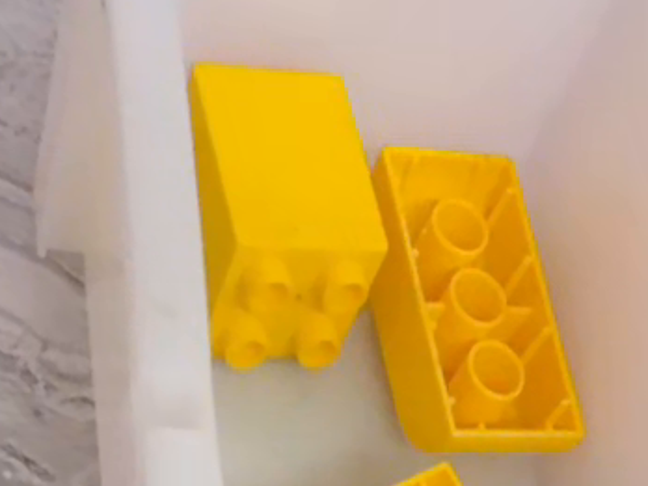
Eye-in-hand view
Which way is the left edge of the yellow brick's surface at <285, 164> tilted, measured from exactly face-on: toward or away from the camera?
Toward the camera.
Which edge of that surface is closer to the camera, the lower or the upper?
The lower edge.
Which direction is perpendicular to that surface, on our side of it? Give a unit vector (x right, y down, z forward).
[0.31, -0.61, -0.73]
